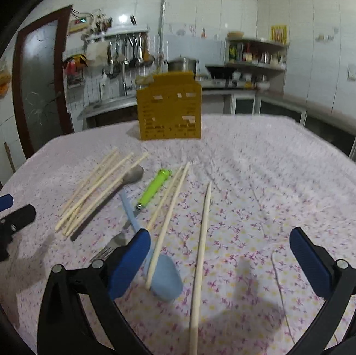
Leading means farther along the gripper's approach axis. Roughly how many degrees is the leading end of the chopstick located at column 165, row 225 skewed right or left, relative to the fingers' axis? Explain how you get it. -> Ends: upper column 189, row 161; lower column 146, row 289
Axis, lower to upper (right, down, forward): [0.24, -0.54, 0.81]
Fingers: [0.23, -0.25, 0.94]
Result: right by 2°
